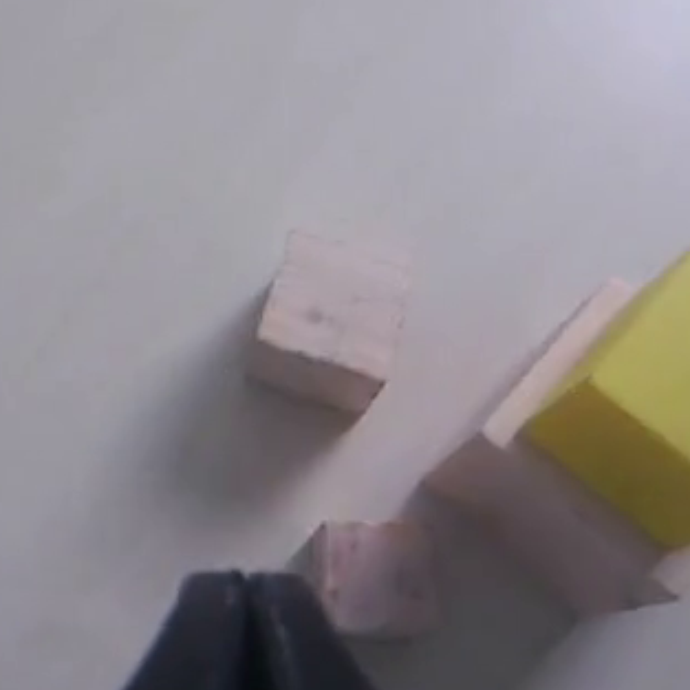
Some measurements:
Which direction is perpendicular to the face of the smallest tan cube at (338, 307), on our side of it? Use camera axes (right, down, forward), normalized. x=0.19, y=-0.34, z=-0.92
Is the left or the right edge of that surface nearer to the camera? the left edge
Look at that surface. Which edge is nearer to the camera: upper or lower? the lower edge
